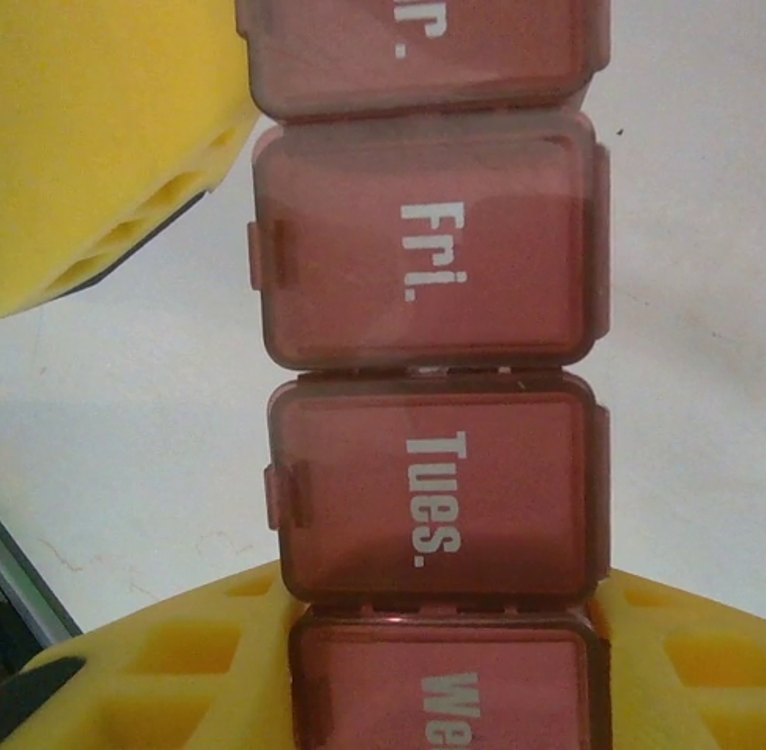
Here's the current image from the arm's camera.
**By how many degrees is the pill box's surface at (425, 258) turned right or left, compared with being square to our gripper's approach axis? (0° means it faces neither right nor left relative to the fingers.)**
7 degrees left

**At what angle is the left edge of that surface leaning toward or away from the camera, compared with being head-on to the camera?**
9 degrees away

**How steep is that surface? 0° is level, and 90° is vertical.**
25 degrees

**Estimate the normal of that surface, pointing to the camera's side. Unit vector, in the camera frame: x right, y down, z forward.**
[-0.23, 0.12, -0.97]

